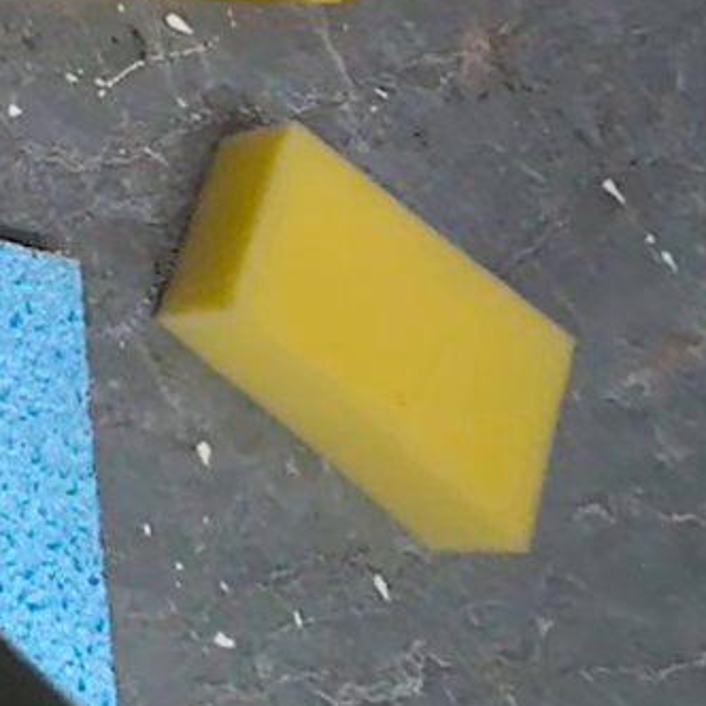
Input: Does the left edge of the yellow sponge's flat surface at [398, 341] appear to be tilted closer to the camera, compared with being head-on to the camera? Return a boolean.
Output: True
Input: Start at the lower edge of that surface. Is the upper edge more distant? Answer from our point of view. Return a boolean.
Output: True
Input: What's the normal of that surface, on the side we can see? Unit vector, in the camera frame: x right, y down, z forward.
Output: x=0.71, y=-0.17, z=-0.69
